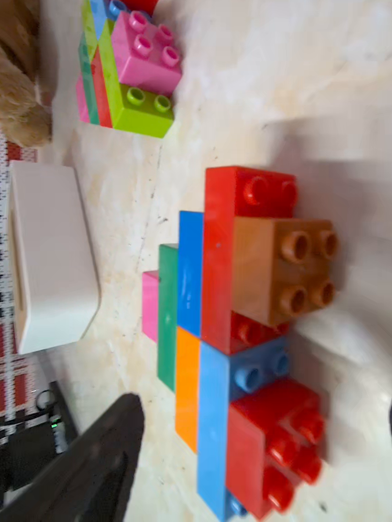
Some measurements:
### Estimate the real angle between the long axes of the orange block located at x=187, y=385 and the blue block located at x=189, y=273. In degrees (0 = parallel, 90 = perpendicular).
5°

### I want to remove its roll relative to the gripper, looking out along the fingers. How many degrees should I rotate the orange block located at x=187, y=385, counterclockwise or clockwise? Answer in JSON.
{"turn": "CCW", "degrees": 2}

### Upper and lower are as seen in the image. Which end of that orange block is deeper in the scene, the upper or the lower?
The lower end

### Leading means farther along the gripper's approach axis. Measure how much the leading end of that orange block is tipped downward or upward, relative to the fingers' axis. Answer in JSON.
{"direction": "up", "degrees": 70}

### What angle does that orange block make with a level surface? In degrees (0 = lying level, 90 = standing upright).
1°

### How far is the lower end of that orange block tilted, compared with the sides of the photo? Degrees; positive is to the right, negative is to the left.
-1

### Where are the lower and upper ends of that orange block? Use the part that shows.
x=186, y=453 and x=187, y=326

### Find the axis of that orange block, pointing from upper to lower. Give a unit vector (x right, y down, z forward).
[-0.01, 0.99, 0.16]

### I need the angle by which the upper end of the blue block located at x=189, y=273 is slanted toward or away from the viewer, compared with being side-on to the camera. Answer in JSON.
{"direction": "toward", "degrees": 7}

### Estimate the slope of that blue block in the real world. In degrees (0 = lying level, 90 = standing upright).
2°

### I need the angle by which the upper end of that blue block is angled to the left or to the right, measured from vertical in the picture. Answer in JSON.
{"direction": "right", "degrees": 1}

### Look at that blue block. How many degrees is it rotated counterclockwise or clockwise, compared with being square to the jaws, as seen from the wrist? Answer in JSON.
{"direction": "CW", "degrees": 1}

